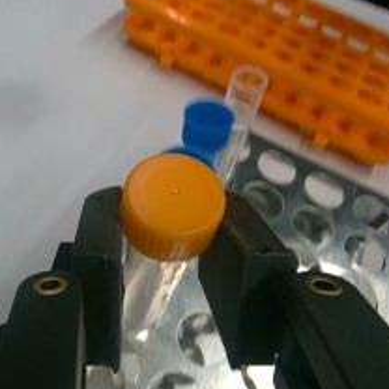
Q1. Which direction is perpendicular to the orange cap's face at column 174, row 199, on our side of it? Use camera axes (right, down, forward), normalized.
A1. (0.22, -0.52, -0.83)

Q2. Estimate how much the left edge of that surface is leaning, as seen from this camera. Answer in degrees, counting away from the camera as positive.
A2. -12

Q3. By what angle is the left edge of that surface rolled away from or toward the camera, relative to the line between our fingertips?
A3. Toward by 4°

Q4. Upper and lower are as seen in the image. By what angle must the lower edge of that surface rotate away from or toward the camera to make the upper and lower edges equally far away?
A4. Turn it away from the camera by 31°

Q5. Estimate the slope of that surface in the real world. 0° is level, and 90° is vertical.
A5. 6°

